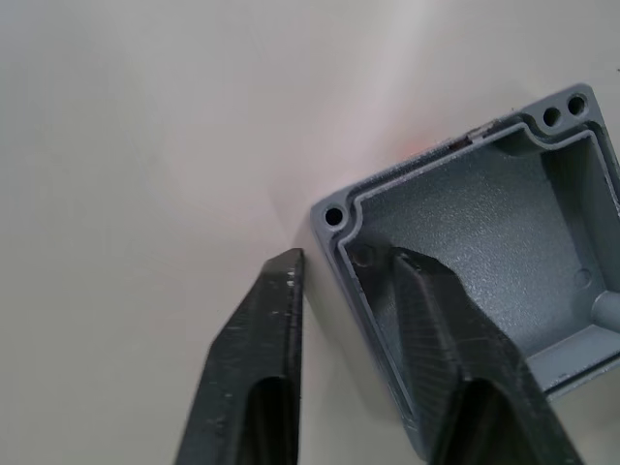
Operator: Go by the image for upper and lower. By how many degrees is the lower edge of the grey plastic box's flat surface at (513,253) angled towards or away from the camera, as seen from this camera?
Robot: 8° away
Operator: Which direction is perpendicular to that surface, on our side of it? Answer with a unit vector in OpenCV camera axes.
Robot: (0.04, 0.07, -1.00)
